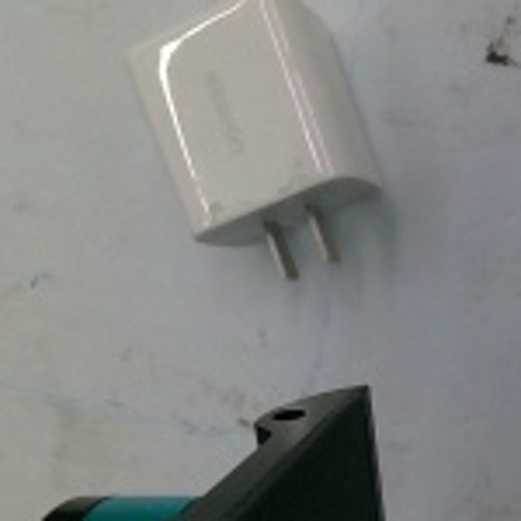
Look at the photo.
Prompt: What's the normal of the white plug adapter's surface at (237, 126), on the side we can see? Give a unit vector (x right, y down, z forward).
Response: [-0.51, -0.05, -0.86]

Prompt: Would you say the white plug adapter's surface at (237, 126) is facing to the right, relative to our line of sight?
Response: No.

